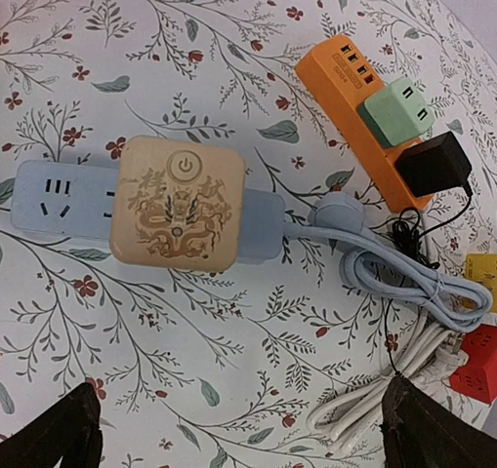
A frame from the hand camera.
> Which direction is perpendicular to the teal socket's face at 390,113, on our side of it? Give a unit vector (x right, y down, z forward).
(-0.74, 0.62, -0.26)
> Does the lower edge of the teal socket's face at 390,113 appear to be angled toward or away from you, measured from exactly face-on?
Away.
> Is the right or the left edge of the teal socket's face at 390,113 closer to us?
Right.
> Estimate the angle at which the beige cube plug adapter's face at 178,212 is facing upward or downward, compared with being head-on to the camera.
Up by 4 degrees.
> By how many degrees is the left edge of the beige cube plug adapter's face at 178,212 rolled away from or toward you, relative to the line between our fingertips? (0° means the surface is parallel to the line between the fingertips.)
Toward by 16 degrees.
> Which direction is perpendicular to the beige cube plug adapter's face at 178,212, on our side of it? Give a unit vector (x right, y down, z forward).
(0.31, -0.01, -0.95)
